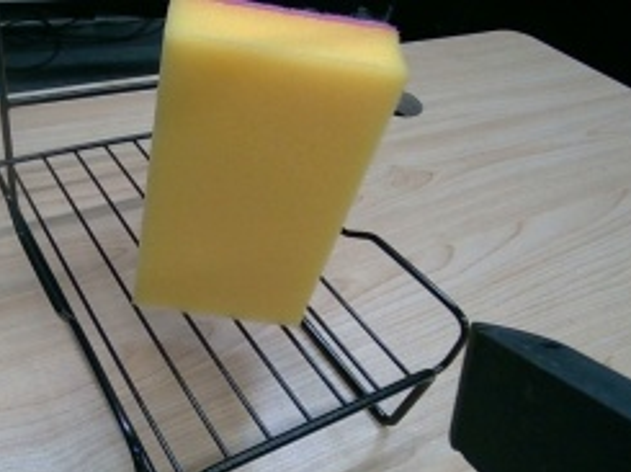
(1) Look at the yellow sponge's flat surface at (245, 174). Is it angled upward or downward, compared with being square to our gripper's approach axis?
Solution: Downward.
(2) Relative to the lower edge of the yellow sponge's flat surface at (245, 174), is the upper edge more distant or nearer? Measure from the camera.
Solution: Nearer.
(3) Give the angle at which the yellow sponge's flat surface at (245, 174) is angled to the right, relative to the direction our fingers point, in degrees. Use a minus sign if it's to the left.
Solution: -5
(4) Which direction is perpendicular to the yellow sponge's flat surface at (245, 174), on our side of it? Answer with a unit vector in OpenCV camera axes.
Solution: [0.14, 0.62, -0.78]
